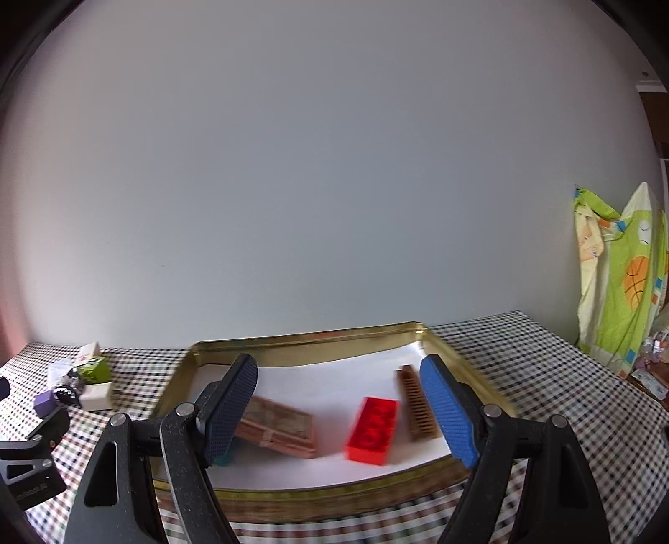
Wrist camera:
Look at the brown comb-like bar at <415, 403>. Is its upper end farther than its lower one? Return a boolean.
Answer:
true
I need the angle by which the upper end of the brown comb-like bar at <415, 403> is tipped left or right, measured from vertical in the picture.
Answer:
left by 16 deg
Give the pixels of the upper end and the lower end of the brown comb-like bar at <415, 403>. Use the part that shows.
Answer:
<404, 365> and <425, 442>
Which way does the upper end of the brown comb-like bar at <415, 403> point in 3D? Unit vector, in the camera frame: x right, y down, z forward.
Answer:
(0.05, -0.28, 0.96)
